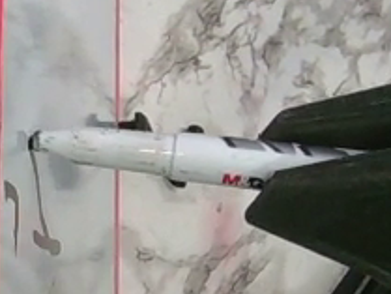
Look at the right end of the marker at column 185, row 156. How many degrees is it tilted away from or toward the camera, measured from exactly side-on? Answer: toward the camera by 7°
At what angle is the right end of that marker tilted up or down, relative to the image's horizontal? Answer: down by 4°
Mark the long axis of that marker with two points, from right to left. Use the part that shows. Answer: column 354, row 167 and column 30, row 145
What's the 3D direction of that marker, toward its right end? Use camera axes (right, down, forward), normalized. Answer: [0.99, 0.08, -0.10]
